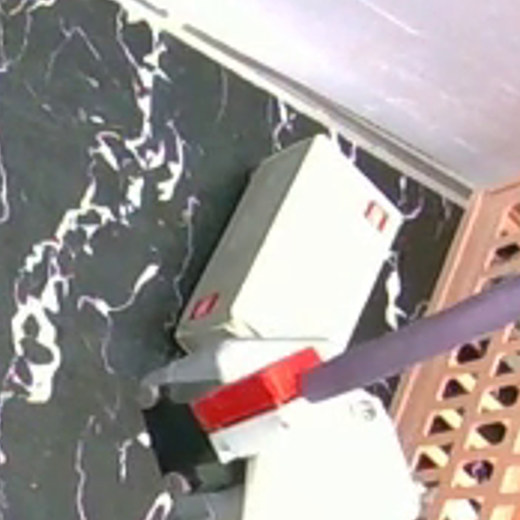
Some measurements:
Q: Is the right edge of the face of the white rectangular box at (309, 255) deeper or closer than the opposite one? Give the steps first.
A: Normal (right, down, forward): (0.73, -0.33, -0.59)
Result: Deeper.
